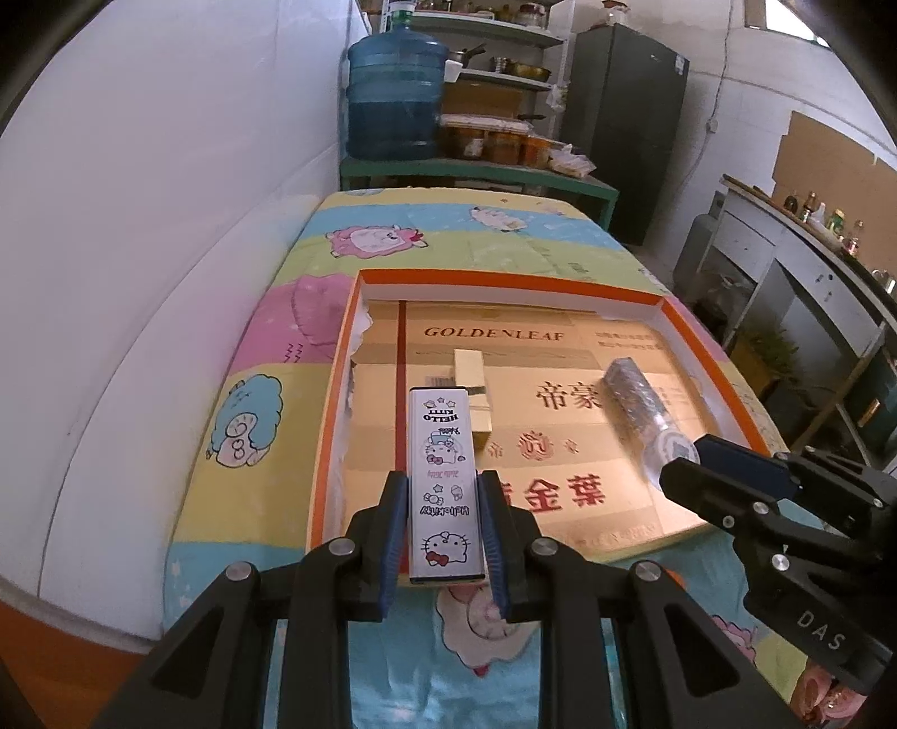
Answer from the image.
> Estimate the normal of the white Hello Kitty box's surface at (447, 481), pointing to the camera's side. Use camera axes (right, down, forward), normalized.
x=0.04, y=-0.67, z=-0.74
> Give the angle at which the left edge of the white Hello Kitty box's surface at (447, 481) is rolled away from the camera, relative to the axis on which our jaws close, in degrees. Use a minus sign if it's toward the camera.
-1
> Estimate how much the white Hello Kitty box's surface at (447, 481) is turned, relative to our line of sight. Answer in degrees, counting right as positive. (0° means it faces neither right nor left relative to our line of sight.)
2
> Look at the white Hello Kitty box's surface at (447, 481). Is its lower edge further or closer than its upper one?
closer
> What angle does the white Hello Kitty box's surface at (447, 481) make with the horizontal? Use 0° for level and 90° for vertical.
6°
